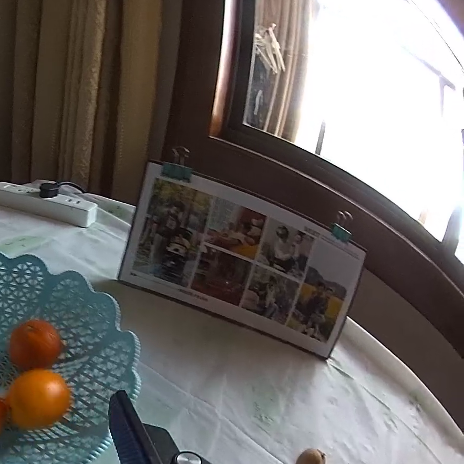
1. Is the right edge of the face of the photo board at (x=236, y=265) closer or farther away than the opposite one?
Farther away.
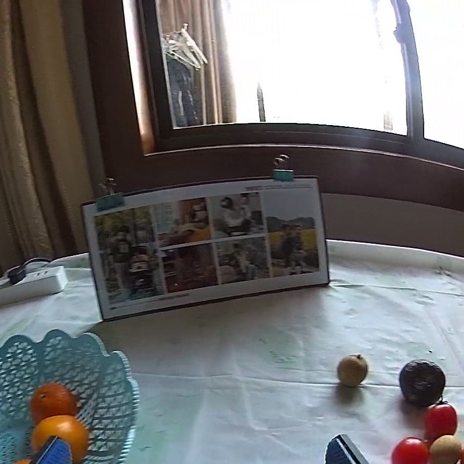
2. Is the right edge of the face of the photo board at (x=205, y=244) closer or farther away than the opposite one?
Farther away.
